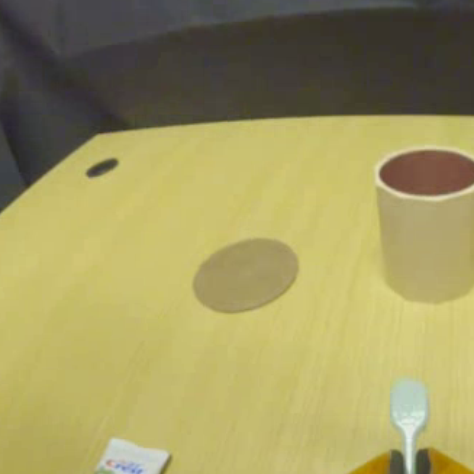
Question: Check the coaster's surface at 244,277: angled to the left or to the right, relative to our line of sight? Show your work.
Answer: Normal (right, down, forward): (-0.26, -0.78, -0.57)
Result: To the left

